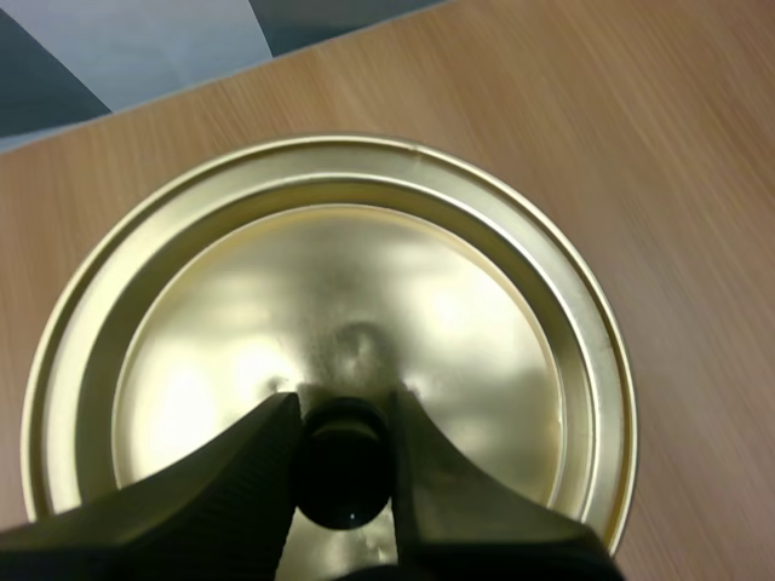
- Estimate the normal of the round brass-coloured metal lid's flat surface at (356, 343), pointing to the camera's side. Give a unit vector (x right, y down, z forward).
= (0.03, -0.12, -0.99)
